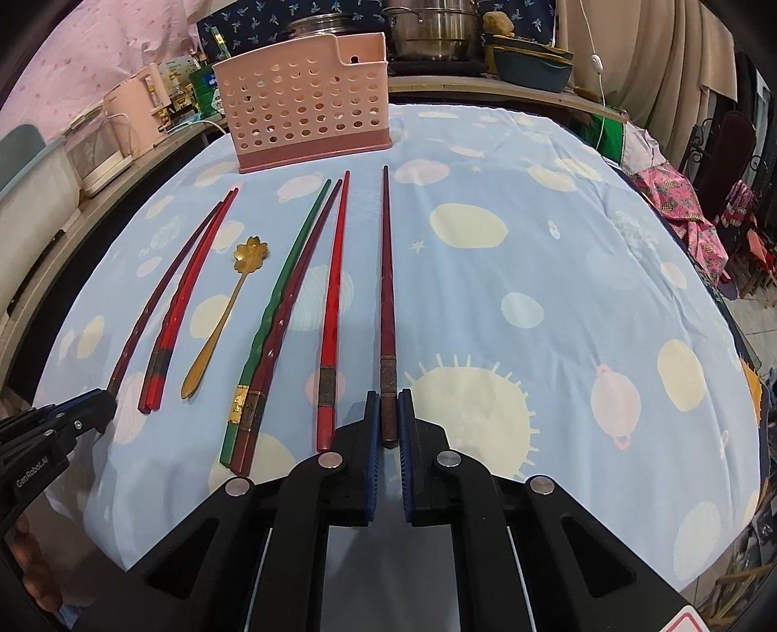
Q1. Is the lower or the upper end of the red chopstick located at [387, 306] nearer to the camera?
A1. lower

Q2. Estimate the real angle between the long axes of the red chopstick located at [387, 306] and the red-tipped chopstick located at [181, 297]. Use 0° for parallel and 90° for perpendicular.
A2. 5 degrees

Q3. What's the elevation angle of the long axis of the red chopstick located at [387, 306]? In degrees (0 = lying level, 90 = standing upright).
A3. 1 degree

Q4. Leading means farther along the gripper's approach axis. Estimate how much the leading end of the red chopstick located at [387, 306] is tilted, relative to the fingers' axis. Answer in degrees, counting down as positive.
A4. -39

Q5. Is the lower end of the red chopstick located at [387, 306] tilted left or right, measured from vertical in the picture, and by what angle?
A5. 1 degree right

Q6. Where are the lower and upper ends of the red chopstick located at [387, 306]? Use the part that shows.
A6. [388, 447] and [385, 166]

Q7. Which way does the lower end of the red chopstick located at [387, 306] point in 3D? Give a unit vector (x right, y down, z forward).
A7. x=0.01, y=0.79, z=-0.62

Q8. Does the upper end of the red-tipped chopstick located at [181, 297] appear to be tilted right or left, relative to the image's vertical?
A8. right

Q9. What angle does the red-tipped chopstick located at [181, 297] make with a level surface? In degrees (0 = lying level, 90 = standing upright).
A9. 1 degree

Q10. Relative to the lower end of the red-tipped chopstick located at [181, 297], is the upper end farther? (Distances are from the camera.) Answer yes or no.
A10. yes

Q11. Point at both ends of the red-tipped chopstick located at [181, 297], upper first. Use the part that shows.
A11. [236, 188] and [147, 414]

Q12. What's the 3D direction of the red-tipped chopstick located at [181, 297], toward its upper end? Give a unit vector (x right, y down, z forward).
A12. x=-0.11, y=-0.78, z=0.61

